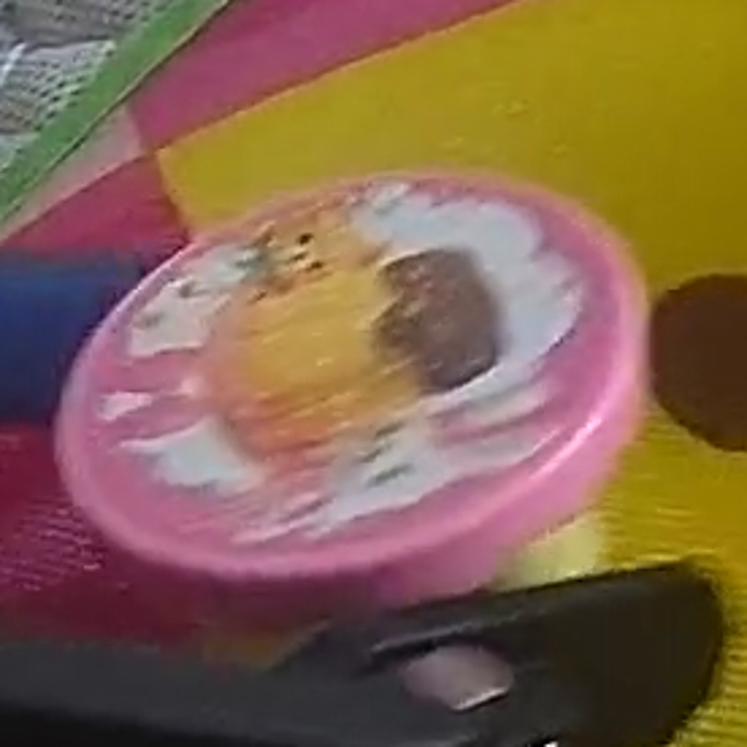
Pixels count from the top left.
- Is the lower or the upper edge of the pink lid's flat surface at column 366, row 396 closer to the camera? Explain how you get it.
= Normal (right, down, forward): [-0.23, -0.68, -0.69]
Result: Lower
